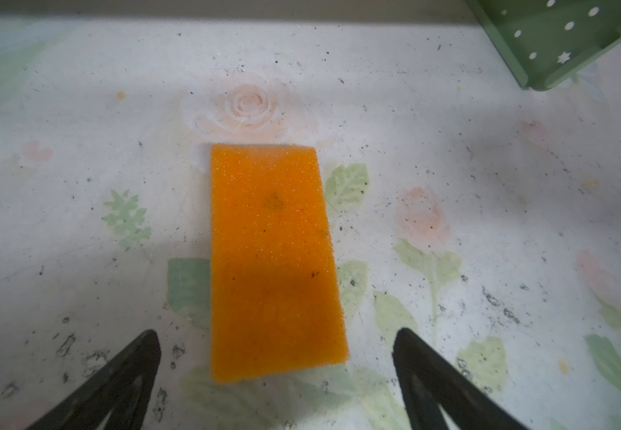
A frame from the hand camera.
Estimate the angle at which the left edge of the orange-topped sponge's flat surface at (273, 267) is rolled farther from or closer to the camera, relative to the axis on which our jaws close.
closer by 11°

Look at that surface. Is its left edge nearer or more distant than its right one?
nearer

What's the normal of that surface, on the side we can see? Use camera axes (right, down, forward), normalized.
[0.32, -0.30, -0.90]

